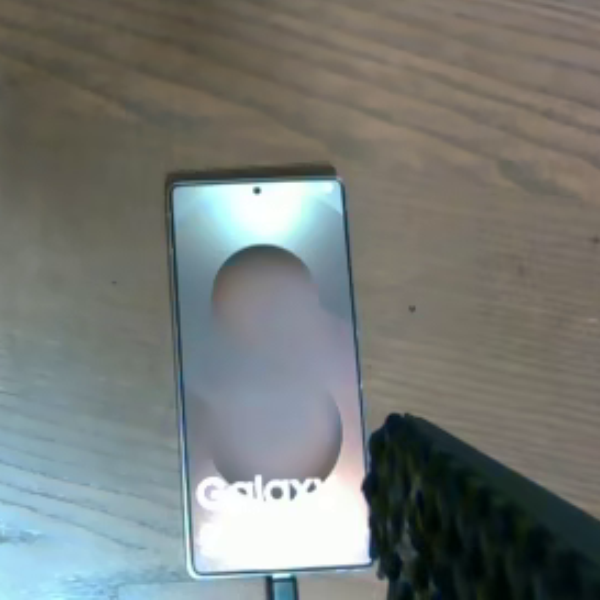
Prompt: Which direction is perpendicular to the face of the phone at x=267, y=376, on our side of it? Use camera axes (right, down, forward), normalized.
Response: [0.33, 0.01, -0.95]

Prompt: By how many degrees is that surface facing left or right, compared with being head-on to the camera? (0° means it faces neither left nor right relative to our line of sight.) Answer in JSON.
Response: {"direction": "right", "degrees": 17}

